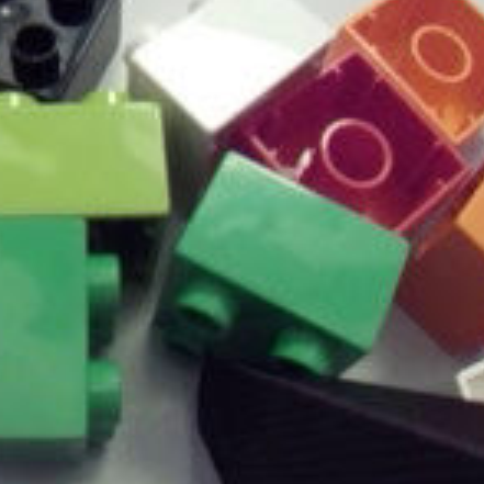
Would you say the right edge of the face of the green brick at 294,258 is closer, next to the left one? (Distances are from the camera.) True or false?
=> false
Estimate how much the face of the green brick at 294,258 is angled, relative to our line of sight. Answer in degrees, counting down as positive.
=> -19
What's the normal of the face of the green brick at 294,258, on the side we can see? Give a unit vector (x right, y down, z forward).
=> (0.19, -0.34, -0.92)
